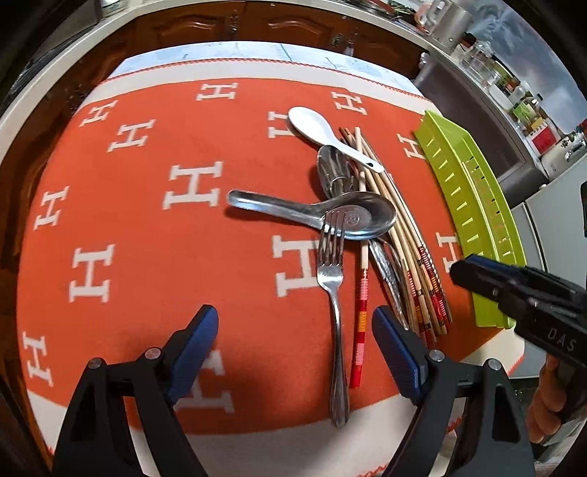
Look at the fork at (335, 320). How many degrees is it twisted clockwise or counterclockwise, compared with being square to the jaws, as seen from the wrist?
CCW by 4 degrees
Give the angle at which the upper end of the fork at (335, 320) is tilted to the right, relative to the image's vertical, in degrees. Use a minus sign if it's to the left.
-4
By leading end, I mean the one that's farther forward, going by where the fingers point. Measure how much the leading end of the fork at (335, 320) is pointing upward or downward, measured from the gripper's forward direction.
Up by 56 degrees
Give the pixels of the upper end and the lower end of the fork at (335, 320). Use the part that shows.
(325, 211) and (339, 427)
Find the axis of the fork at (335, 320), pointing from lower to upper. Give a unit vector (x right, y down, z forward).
[-0.05, -0.93, 0.36]
